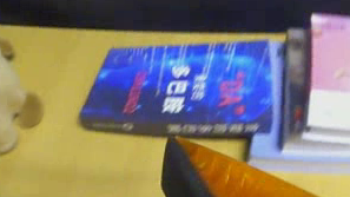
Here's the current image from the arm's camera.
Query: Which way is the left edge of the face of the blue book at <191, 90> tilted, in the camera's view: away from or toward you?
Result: Away.
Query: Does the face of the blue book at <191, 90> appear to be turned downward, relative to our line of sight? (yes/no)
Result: No.
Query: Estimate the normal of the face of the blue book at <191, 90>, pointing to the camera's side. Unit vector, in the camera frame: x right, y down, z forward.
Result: [-0.15, -0.69, -0.71]
